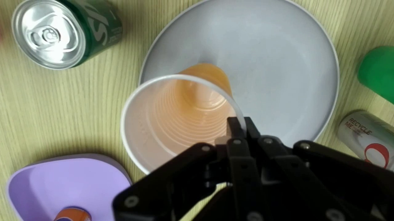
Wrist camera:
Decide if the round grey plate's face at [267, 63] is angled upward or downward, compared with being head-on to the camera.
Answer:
downward
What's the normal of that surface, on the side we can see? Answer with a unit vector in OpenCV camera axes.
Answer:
[0.01, 0.41, -0.91]
